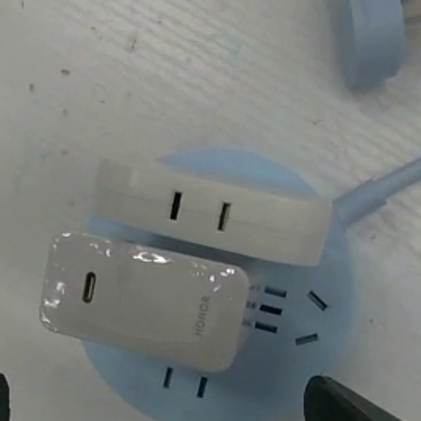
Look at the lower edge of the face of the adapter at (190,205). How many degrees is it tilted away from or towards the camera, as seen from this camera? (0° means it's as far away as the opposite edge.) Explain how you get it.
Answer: Normal (right, down, forward): (-0.16, 0.01, -0.99)
Result: 0 degrees.
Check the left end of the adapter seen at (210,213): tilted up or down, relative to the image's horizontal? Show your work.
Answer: Ends: left (94,188); right (328,238)
Result: Up.
